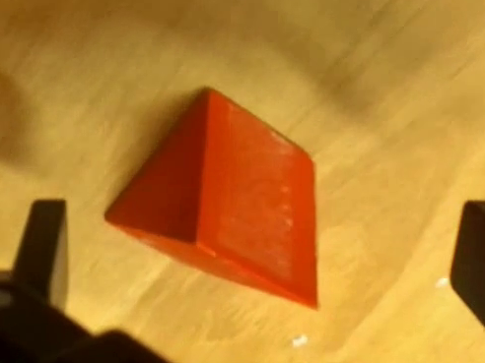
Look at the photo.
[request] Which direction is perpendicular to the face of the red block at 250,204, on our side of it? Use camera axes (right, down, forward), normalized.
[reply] (0.65, -0.45, -0.61)
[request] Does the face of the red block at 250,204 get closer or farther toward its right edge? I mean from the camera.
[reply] farther
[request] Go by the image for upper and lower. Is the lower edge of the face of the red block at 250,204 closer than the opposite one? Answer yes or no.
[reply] yes
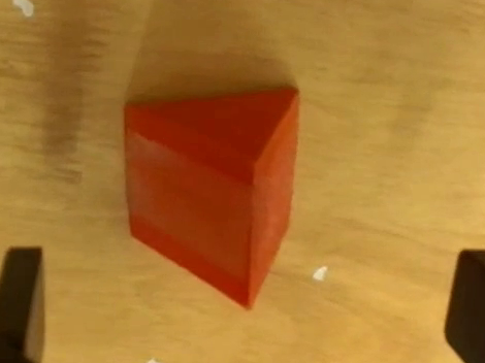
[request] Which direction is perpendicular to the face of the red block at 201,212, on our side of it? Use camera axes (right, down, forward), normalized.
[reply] (-0.67, 0.37, -0.64)
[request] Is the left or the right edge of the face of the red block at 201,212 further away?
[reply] left
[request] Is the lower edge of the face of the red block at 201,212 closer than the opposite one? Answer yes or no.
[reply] no
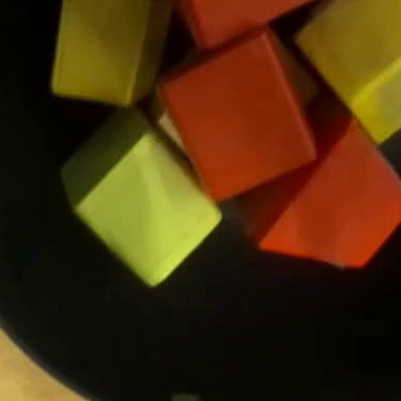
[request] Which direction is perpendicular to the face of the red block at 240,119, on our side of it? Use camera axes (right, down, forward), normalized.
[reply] (-0.02, 0.36, -0.93)
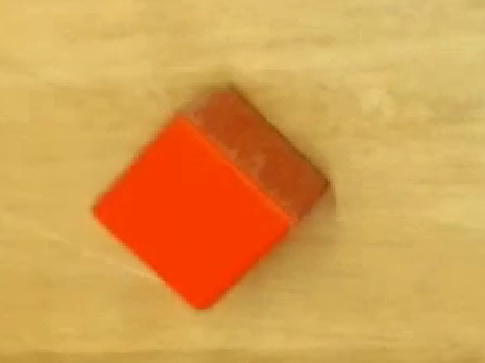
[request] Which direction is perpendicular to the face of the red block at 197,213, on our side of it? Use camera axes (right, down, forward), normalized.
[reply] (-0.33, 0.33, -0.88)
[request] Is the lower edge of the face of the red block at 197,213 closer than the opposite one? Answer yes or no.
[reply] no
